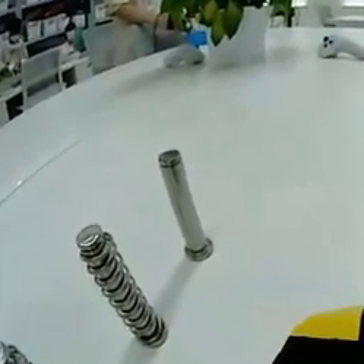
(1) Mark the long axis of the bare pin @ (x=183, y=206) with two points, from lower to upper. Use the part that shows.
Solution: (x=203, y=260) and (x=167, y=150)
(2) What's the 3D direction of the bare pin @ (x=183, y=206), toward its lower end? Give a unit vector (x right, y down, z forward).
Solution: x=0.25, y=0.84, z=0.48
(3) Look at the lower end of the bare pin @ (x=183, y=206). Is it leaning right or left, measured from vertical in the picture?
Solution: Right
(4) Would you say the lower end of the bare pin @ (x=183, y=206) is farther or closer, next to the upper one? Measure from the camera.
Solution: Farther
